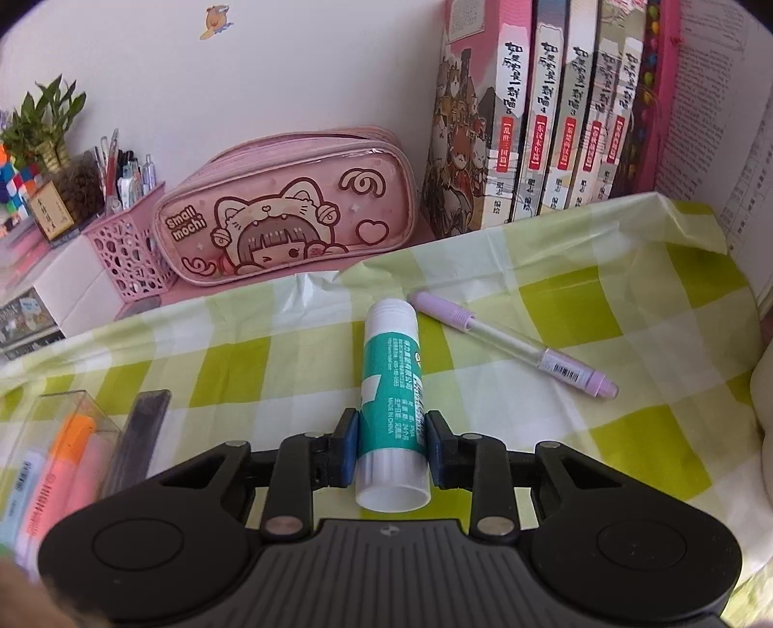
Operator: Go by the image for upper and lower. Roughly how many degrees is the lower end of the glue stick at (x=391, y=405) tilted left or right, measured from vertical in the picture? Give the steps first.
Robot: Ends: lower (x=391, y=512); upper (x=390, y=298)
Result: 0°.
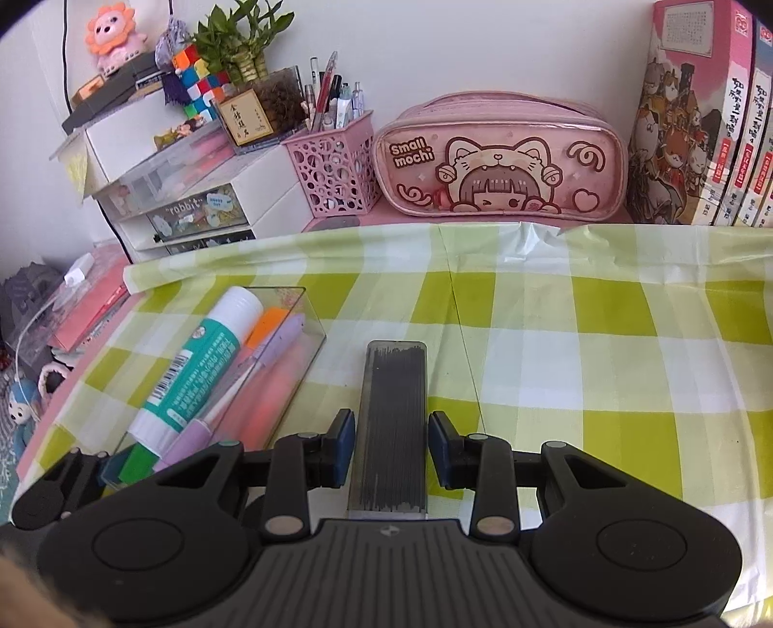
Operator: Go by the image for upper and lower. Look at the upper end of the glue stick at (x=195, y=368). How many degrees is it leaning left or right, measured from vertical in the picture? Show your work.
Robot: Ends: upper (x=250, y=291); lower (x=147, y=449)
Result: Right by 33°.
